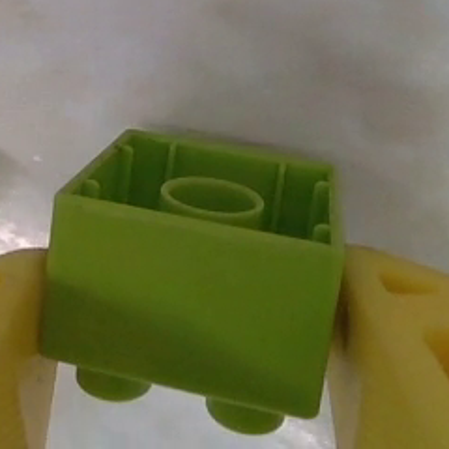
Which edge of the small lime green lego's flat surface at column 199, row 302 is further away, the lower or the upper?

the lower edge

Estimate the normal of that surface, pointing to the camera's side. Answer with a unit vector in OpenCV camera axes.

[-0.10, 0.35, -0.93]

